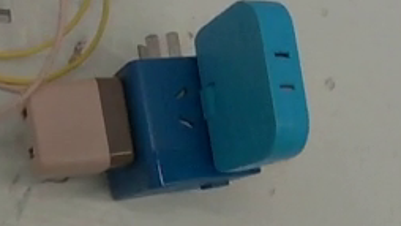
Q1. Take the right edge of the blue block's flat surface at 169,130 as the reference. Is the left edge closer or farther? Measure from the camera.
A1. closer

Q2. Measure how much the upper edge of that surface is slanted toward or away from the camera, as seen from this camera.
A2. 13 deg away

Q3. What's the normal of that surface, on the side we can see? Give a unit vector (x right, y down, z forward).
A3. x=0.34, y=-0.24, z=-0.91

